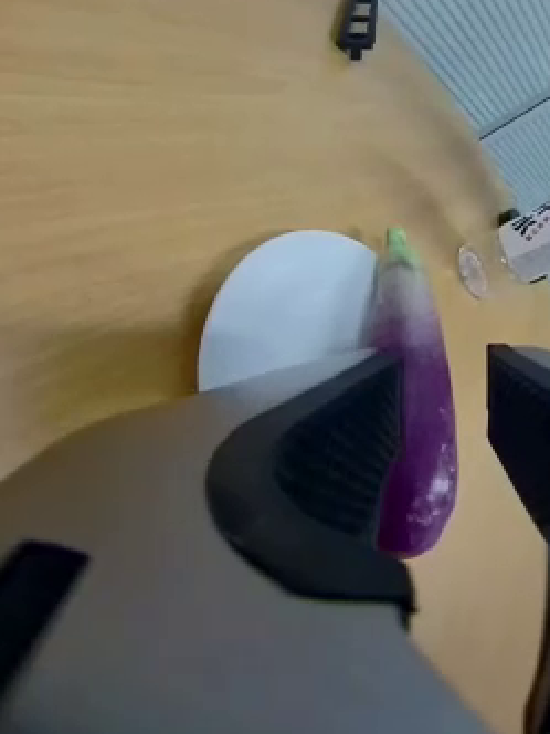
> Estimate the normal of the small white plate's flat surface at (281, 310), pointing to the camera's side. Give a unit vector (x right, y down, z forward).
[0.57, -0.12, -0.81]
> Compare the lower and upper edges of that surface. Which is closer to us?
Lower
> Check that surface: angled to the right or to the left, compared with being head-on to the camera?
Right
